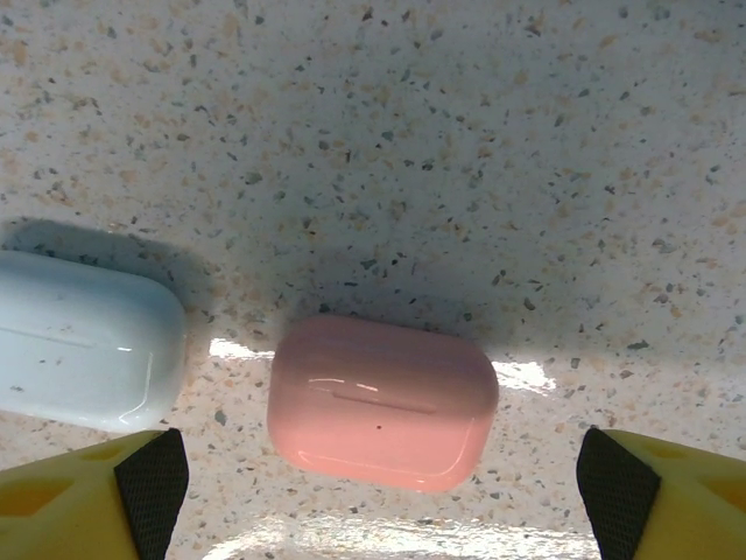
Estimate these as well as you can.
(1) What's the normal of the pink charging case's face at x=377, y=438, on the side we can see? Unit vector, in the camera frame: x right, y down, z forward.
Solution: [-0.06, 0.11, -0.99]
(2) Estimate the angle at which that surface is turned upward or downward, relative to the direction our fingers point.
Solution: 19° upward.
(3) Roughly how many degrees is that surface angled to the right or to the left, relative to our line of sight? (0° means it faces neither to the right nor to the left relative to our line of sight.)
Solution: 3° to the left.
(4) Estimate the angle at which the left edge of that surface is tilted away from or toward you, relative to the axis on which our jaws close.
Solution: 3° away from me.
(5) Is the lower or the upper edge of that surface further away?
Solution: The lower edge.
